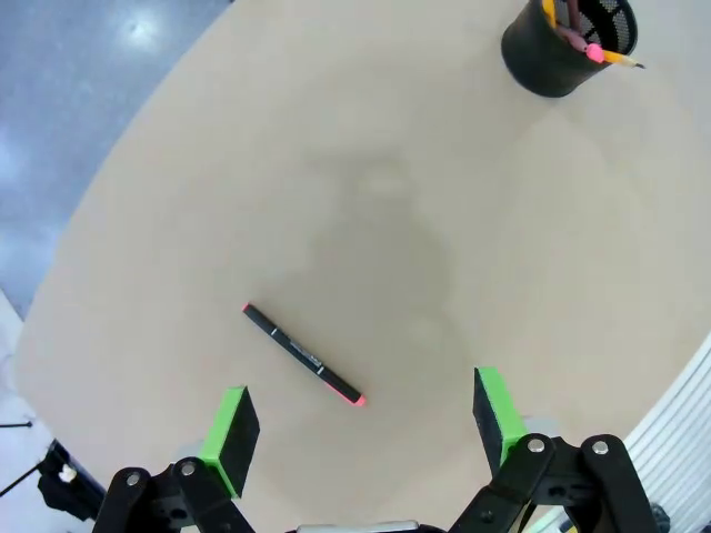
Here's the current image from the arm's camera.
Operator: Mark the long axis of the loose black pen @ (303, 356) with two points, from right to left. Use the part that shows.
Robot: (363, 404) and (244, 306)
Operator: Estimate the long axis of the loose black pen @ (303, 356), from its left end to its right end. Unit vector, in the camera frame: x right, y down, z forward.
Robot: [0.76, 0.65, 0.03]
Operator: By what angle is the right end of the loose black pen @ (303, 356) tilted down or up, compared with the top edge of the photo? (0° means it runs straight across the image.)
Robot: Down by 40 degrees
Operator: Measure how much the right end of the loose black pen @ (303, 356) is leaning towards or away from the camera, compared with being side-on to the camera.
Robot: Away from the camera by 4 degrees
